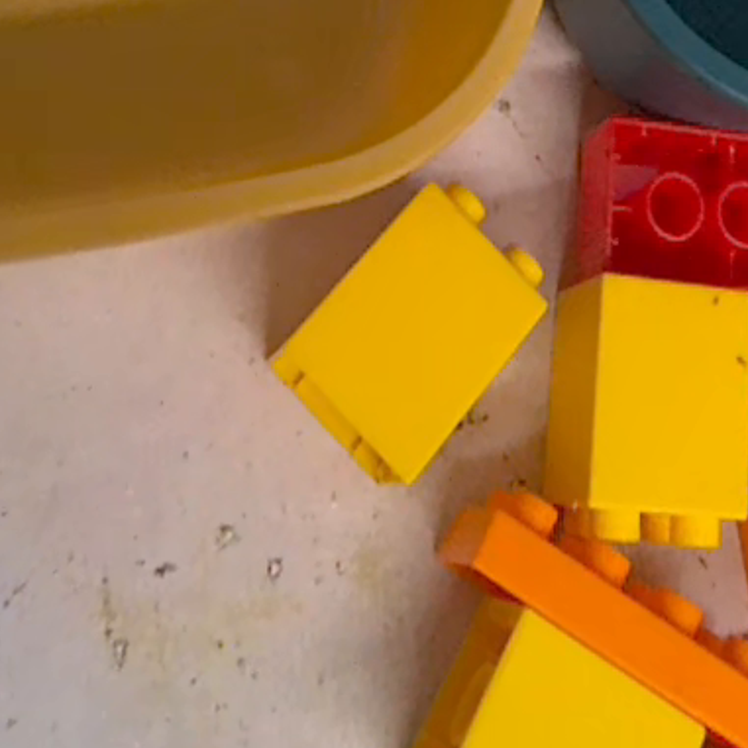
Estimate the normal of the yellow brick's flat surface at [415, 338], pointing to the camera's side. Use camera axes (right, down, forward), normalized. [0.17, -0.04, -0.98]
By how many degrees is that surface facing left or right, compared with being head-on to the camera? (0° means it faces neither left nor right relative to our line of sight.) 11° right
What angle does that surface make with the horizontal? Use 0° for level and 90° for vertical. 1°
